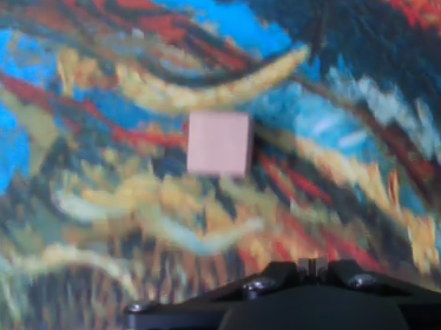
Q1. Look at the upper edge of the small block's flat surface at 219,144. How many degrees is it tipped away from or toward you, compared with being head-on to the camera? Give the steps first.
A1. Normal (right, down, forward): x=-0.16, y=0.13, z=-0.98
Result: 6 degrees toward me.

